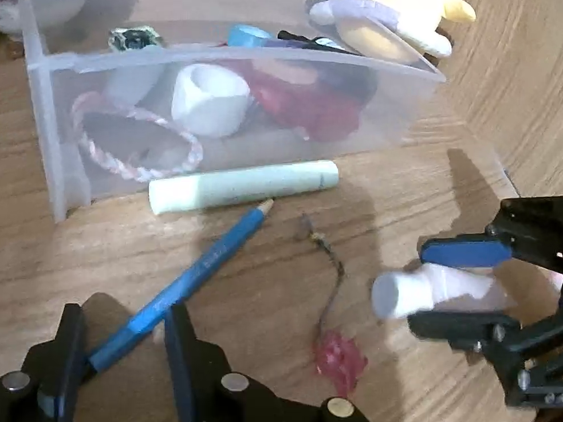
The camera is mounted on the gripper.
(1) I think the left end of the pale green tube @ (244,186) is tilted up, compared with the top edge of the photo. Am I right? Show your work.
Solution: Ends: left (148,200); right (338,172)
Result: no
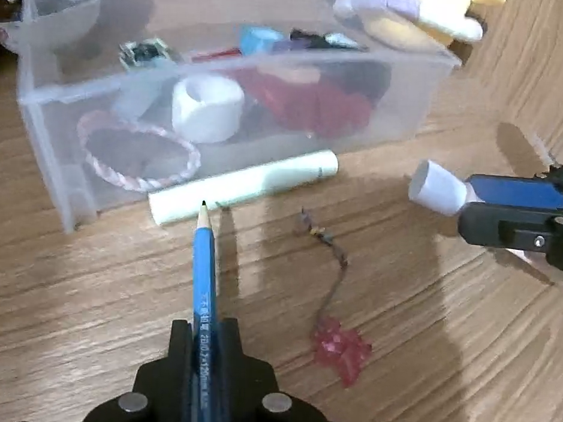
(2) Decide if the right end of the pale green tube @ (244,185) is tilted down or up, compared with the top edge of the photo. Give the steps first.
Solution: Ends: right (338,161); left (150,211)
Result: up
